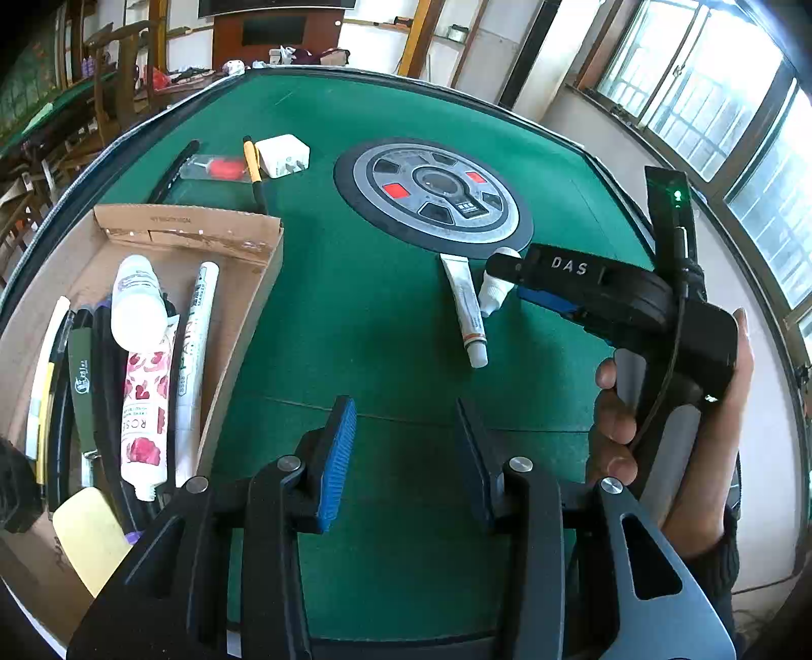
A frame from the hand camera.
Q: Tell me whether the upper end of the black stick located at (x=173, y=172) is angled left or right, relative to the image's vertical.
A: Right.
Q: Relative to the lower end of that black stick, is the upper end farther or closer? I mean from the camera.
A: Farther.
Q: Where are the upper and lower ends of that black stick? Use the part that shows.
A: (x=197, y=139) and (x=151, y=206)
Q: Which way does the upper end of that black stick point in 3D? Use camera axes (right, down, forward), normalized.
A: x=-0.12, y=-0.88, z=0.47
